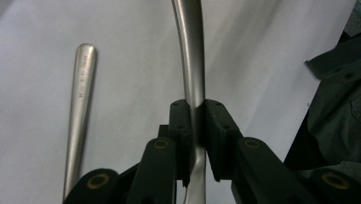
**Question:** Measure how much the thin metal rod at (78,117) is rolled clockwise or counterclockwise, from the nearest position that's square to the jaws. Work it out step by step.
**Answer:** Ends: upper (86,43); lower (69,198)
Axis, lower to upper (right, down, forward): x=0.09, y=-1.00, z=0.05
Fingers: x=0.00, y=-0.30, z=0.95
Result: 5° clockwise

